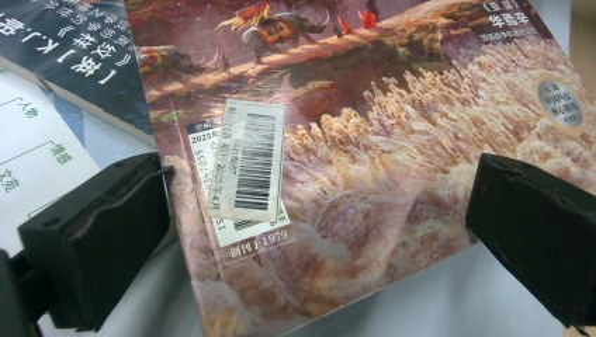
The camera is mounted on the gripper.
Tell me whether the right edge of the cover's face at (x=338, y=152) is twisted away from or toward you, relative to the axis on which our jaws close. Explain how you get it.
Normal (right, down, forward): [0.18, -0.38, -0.91]
Line between the fingertips: [1.00, 0.00, 0.00]
Result: away
